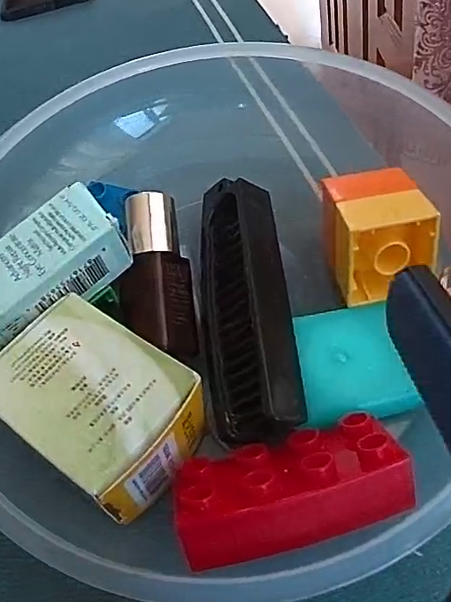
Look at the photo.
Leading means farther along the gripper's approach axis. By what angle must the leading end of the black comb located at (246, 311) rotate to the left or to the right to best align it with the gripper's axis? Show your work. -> Ends: upper (229, 178); lower (262, 443)
Axis, lower to upper (right, down, forward): x=-0.09, y=-0.84, z=0.53
Fingers: x=-0.08, y=-0.55, z=0.83
Result: turn it 2° right
